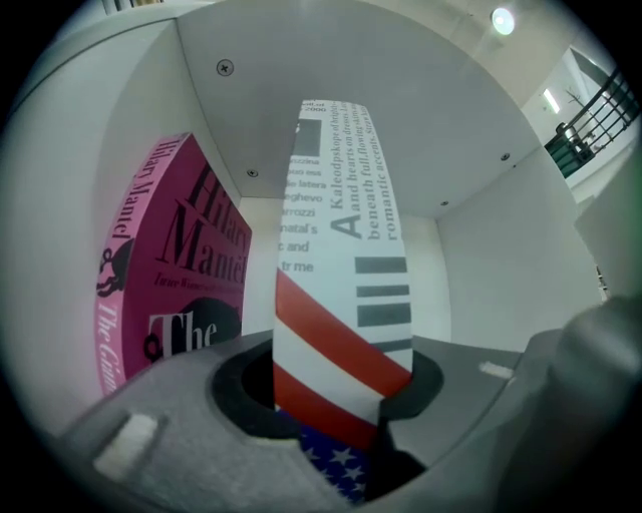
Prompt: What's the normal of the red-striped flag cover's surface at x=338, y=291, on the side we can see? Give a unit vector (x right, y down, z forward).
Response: (0.03, -0.26, -0.96)

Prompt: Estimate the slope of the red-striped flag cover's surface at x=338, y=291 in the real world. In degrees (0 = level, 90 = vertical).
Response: 89 deg

